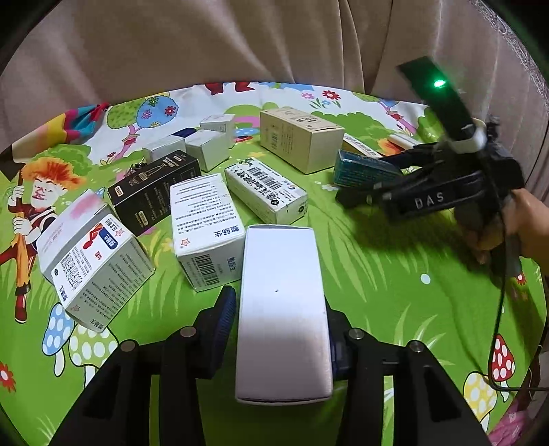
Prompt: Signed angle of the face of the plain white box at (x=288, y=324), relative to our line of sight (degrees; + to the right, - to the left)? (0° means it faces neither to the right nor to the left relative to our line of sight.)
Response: 5

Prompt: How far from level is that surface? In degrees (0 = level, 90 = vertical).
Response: 0 deg

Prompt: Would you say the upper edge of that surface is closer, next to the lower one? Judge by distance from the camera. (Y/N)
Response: N

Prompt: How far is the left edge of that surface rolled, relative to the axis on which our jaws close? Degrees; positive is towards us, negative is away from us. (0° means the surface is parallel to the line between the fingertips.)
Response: 0

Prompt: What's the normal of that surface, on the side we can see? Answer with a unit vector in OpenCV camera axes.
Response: x=0.02, y=-0.70, z=-0.71

